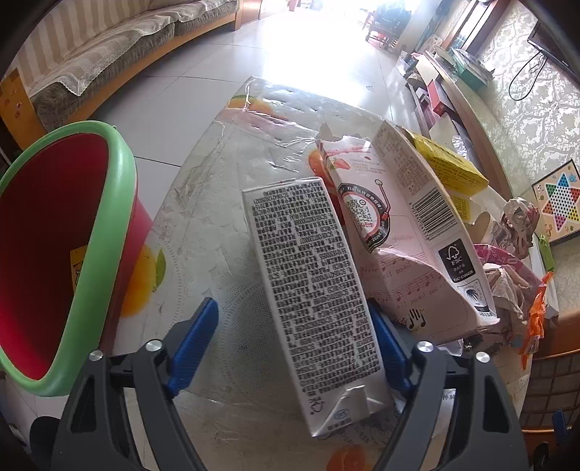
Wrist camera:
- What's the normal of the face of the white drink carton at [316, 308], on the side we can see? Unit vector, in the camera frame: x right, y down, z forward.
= (0.15, -0.33, -0.93)
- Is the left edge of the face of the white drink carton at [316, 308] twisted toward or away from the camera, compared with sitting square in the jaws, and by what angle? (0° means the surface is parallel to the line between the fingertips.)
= 8 degrees toward.
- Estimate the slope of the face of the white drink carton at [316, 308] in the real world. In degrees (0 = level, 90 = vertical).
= 4 degrees.
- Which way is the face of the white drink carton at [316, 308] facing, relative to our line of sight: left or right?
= Right.
